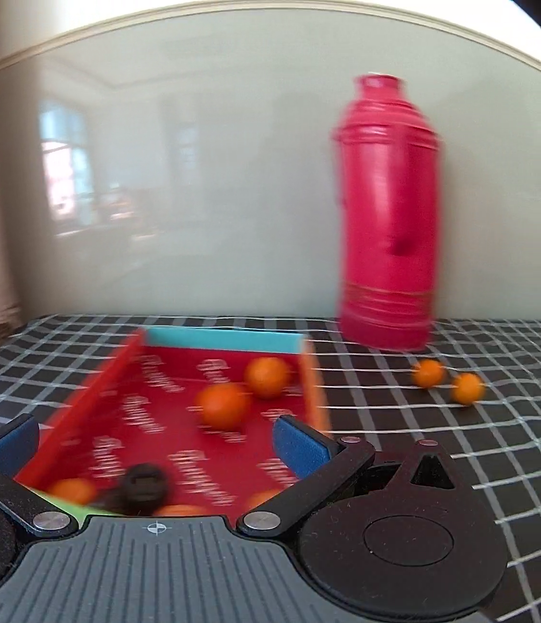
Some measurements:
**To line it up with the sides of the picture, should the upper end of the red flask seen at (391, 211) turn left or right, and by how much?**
0°

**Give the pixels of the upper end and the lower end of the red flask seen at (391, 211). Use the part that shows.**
(379, 74) and (380, 348)

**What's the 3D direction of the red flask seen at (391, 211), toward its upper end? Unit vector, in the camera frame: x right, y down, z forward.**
(0.02, -0.95, -0.32)

